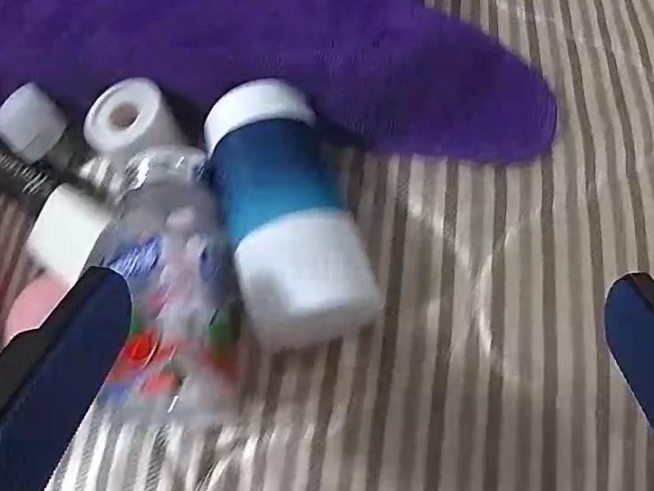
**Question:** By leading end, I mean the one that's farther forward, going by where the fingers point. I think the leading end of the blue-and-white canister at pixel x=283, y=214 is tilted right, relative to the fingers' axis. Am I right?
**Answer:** No

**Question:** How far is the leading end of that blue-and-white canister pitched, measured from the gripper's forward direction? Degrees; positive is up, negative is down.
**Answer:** 39

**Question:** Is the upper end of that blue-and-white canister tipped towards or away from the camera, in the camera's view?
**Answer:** Away

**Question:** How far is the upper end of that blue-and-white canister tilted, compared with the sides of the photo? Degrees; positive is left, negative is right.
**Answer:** 17

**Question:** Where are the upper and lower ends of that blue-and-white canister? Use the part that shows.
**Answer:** x=244, y=84 and x=325, y=342

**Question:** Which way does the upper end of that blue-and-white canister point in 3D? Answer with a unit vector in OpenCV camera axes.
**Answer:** [-0.30, -0.87, 0.39]

